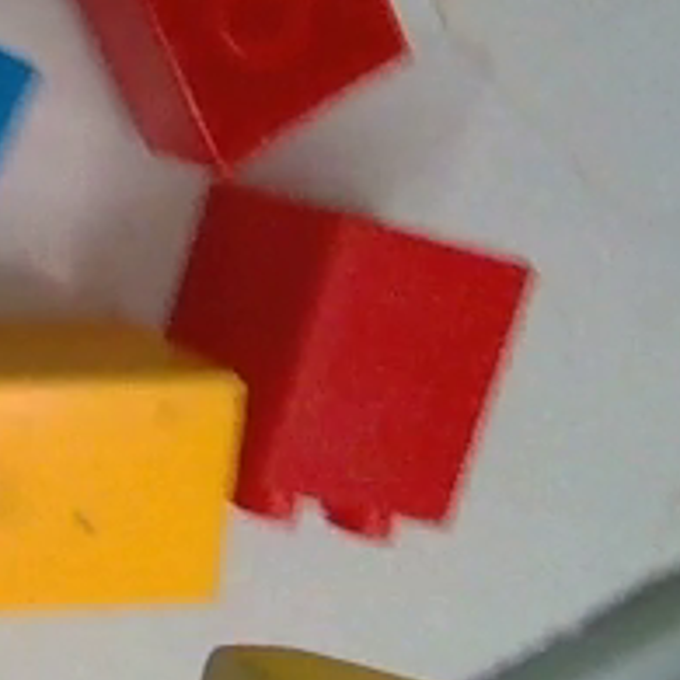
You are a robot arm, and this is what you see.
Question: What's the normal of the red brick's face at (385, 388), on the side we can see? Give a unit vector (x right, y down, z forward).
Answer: x=0.58, y=0.25, z=-0.77

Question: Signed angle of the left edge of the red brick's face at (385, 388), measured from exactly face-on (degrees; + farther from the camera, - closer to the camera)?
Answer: -39

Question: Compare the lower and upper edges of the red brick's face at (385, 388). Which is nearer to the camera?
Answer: Upper.

